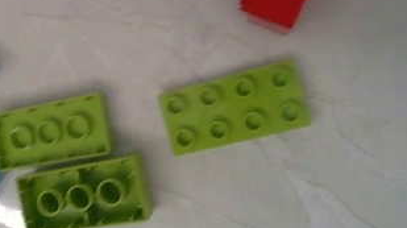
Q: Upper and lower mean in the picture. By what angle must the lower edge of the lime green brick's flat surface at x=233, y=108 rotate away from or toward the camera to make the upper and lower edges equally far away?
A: 0 deg
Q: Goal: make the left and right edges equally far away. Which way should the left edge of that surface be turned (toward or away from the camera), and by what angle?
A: turn it toward the camera by 2 deg
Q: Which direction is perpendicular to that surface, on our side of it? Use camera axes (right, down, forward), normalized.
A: [-0.08, 0.01, -1.00]
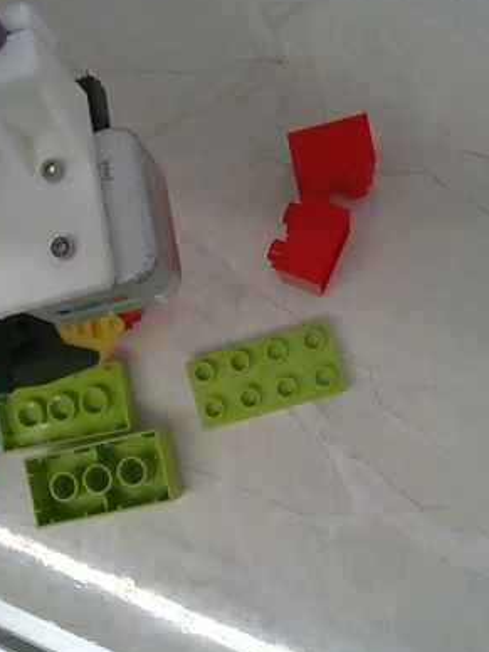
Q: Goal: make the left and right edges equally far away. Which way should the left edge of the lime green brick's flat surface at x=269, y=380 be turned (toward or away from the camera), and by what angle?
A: turn it toward the camera by 7 deg
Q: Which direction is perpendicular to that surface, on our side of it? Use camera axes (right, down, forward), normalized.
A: [-0.15, -0.14, -0.98]
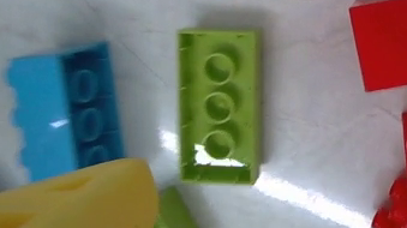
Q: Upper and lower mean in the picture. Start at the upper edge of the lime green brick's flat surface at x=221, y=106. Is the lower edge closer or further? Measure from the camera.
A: further
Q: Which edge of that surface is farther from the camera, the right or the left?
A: left
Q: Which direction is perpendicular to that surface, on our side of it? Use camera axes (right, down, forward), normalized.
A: [-0.34, 0.30, -0.89]
